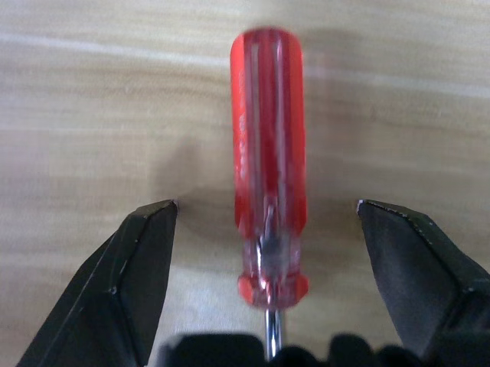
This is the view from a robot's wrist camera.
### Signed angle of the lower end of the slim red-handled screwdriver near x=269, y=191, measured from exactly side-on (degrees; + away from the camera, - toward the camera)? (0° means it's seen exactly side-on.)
6

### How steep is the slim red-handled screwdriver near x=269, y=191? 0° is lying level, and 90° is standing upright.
4°.

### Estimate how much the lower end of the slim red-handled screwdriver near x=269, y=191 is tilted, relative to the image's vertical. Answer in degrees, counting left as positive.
0

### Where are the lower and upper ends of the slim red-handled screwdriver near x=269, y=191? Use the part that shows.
x=270, y=359 and x=268, y=26

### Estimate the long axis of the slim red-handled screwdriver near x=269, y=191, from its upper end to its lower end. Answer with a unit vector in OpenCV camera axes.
(0.01, 1.00, 0.06)

